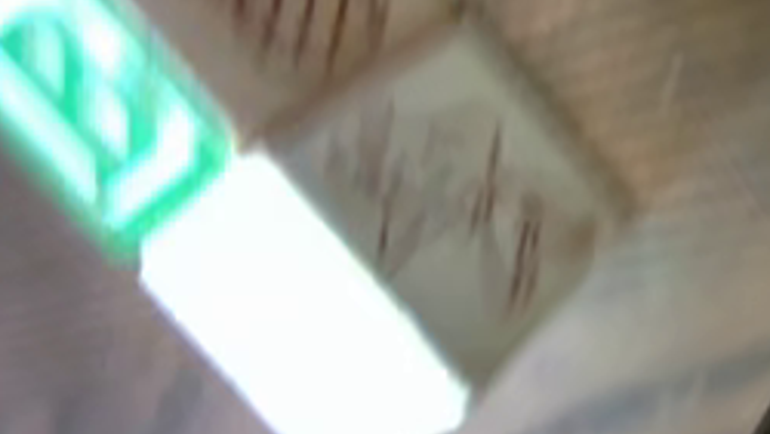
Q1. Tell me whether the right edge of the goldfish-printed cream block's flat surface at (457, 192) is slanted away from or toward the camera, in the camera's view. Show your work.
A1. Normal (right, down, forward): (0.44, -0.31, -0.84)
Result: Away from the camera

